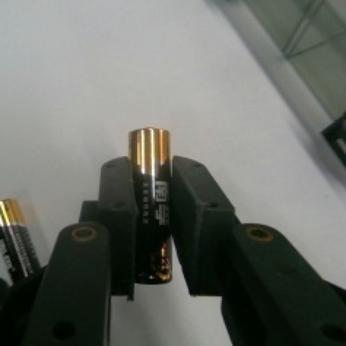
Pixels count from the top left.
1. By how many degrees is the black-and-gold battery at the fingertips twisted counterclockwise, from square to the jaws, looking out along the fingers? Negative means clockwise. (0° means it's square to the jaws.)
2
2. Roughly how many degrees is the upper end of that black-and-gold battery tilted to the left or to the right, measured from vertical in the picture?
To the left by 3°
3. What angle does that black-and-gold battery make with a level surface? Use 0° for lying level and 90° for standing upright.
5°
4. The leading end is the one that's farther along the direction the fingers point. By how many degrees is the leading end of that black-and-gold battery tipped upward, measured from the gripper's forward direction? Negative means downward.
59
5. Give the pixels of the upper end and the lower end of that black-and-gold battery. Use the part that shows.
(x=148, y=127) and (x=156, y=283)
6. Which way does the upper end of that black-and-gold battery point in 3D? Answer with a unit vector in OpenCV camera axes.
x=-0.07, y=-0.98, z=0.20
